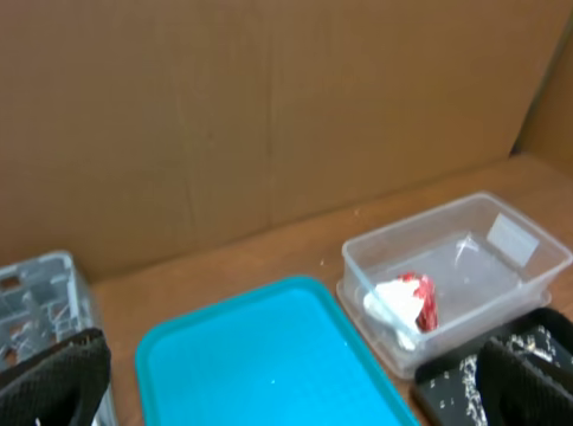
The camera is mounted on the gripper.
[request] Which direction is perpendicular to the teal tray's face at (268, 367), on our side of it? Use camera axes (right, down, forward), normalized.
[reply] x=0.01, y=-0.76, z=-0.65
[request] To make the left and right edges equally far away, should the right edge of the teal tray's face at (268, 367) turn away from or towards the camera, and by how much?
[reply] turn it 2° away from the camera
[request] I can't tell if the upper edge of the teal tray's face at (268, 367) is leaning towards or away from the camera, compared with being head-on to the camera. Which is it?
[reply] away from the camera
